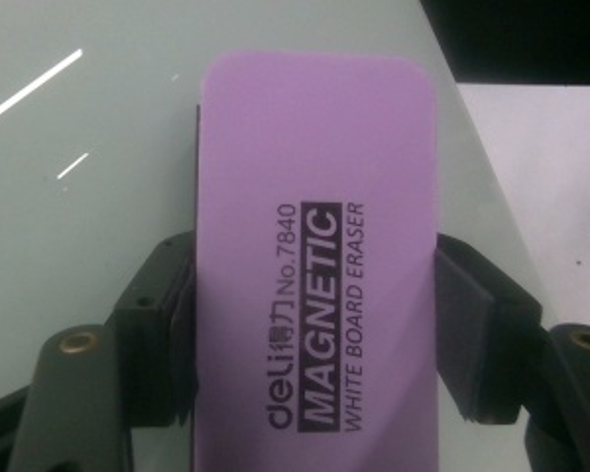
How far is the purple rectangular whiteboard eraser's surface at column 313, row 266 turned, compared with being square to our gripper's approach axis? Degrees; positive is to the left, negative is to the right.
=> -4
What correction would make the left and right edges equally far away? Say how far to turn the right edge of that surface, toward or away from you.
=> Turn it toward me by 10 degrees
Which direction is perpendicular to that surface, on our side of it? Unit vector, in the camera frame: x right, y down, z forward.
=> x=0.13, y=-0.08, z=-0.99
